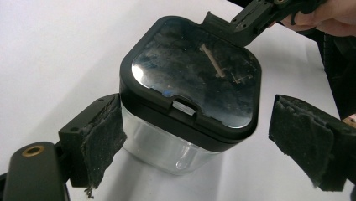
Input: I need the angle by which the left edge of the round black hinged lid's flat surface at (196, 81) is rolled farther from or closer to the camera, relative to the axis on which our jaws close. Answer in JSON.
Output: {"direction": "closer", "degrees": 13}
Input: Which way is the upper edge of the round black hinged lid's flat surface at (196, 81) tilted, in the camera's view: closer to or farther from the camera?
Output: farther
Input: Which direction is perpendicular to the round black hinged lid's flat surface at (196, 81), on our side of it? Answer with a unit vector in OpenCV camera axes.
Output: (0.23, -0.54, -0.81)
